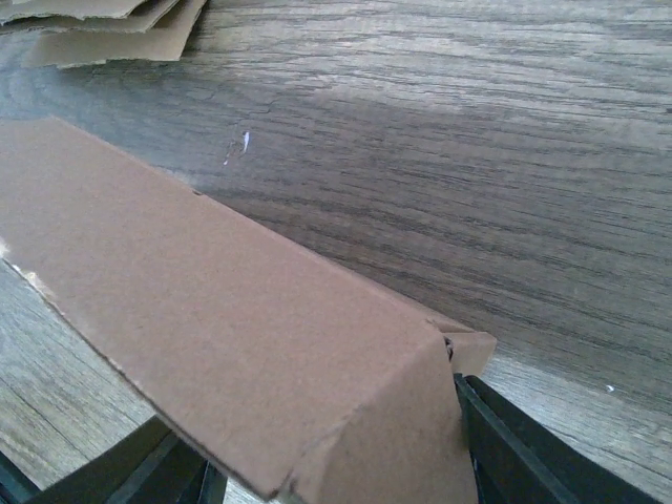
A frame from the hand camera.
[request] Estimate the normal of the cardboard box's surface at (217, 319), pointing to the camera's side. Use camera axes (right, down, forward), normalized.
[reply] [0.11, -0.84, -0.54]
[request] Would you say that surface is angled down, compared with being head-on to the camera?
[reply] no
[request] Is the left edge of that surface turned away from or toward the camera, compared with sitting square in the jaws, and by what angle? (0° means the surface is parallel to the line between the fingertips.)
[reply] toward the camera by 6°
